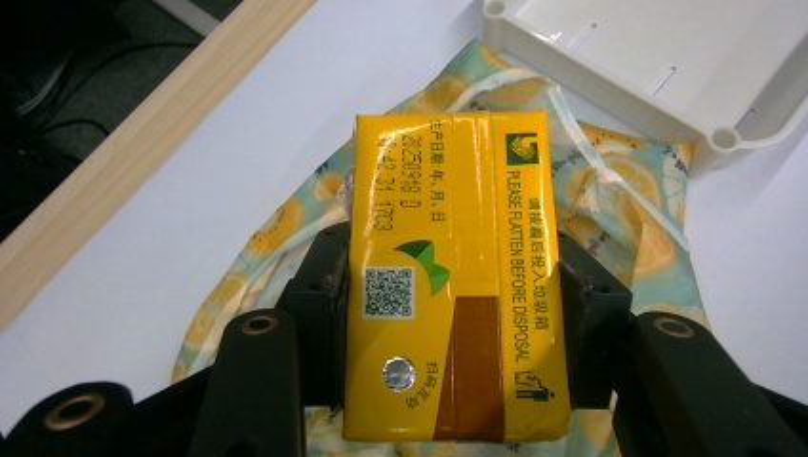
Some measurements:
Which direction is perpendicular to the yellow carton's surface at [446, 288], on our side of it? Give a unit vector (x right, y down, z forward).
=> [-0.04, -0.23, -0.97]
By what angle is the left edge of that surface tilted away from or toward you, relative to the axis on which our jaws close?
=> Away by 2°.
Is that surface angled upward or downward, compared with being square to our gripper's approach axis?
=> Up.
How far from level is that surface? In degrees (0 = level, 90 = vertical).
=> 8°.
